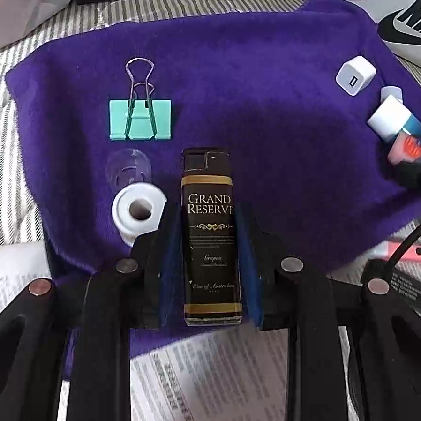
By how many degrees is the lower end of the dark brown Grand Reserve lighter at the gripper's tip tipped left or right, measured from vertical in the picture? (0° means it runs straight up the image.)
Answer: 3° right
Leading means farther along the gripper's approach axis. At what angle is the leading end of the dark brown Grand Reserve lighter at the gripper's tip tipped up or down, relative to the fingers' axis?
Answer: 46° up
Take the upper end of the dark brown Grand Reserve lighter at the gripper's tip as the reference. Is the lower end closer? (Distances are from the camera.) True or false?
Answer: True
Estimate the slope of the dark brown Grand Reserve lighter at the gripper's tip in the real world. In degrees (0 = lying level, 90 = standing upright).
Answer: 3°
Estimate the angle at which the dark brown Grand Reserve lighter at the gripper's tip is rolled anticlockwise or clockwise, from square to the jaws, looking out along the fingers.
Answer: 3° anticlockwise
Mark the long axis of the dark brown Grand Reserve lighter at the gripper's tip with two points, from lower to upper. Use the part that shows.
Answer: column 214, row 325 and column 206, row 147
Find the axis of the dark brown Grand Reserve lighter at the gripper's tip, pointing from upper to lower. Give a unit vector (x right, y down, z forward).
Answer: (0.05, 0.97, -0.25)
